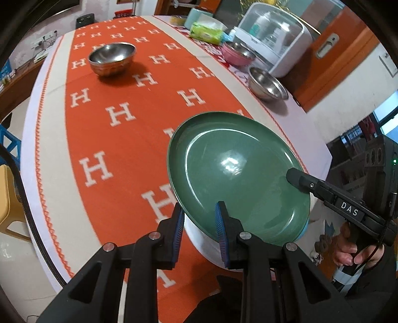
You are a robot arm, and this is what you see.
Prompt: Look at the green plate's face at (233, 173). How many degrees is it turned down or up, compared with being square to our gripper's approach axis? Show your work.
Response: Normal (right, down, forward): [0.30, -0.39, -0.87]
Fingers: [-0.01, -0.22, 0.98]
Result: 37° up

